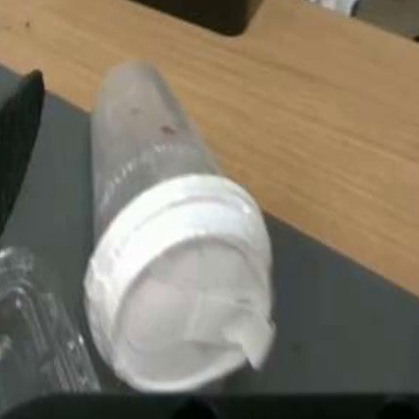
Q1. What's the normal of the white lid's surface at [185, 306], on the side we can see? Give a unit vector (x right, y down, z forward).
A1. [0.26, 0.56, -0.79]

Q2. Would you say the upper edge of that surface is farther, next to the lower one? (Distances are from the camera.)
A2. no

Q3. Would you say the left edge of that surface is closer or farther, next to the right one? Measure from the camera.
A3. closer

